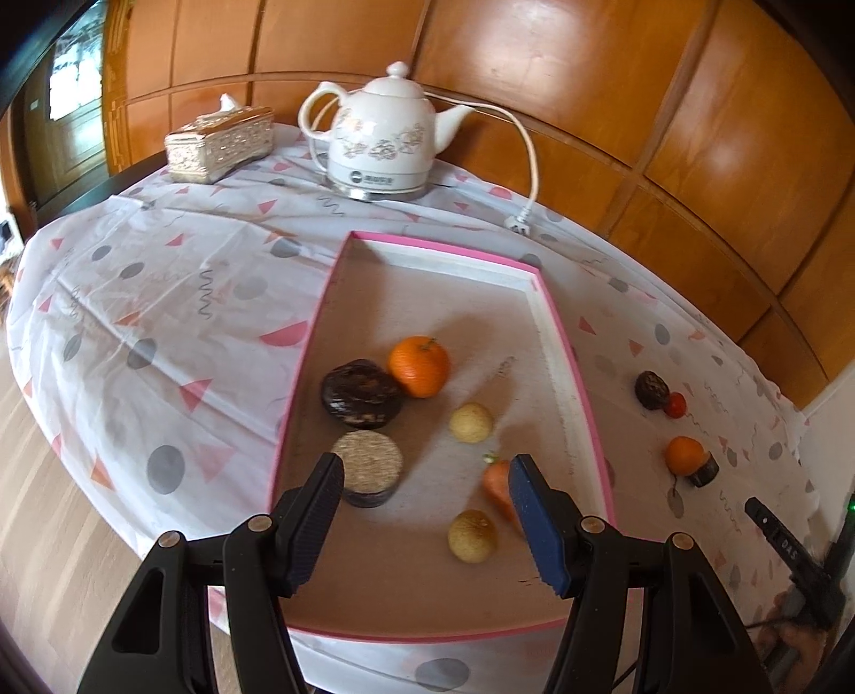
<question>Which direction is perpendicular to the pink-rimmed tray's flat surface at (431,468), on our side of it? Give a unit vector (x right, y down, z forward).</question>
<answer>x=0.23, y=-0.65, z=-0.73</answer>
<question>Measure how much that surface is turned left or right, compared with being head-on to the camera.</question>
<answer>15° right</answer>
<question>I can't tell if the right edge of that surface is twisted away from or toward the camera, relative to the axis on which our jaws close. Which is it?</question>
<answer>away</answer>
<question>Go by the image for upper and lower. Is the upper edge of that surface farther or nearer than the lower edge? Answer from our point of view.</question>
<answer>farther</answer>
